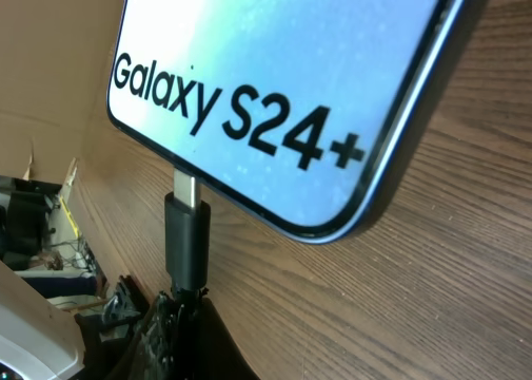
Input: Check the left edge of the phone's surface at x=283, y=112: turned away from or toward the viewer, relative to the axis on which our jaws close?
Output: away from the viewer
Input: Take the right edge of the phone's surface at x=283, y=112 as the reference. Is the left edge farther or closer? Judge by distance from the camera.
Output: farther
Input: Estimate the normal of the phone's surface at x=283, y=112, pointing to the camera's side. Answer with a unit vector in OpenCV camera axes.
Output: (-0.55, -0.04, -0.83)
